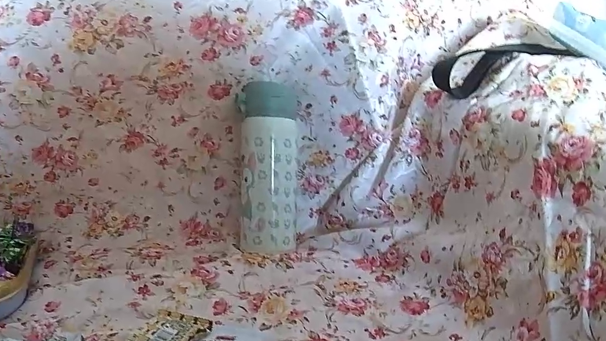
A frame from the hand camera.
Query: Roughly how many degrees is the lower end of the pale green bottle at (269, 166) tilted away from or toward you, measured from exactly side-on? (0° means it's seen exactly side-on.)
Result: 3° toward
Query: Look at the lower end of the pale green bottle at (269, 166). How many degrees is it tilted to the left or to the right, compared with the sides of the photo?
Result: 2° right
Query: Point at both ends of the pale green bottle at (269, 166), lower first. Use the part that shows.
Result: (270, 255) and (264, 79)
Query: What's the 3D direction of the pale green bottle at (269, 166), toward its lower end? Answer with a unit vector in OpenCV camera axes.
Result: (0.00, 1.00, -0.04)
